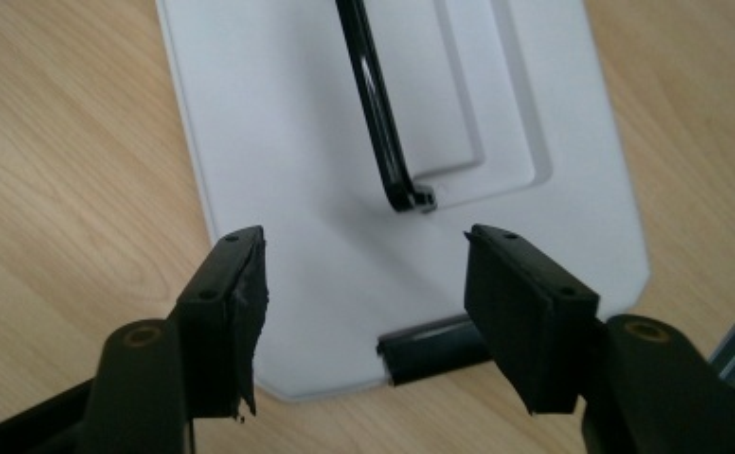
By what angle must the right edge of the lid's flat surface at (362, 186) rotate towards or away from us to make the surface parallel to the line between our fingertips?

turn it towards us by 3°

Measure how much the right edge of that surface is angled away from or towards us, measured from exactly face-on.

away from us by 7°

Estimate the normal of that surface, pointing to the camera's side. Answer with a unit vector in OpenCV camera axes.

x=0.14, y=0.00, z=-0.99

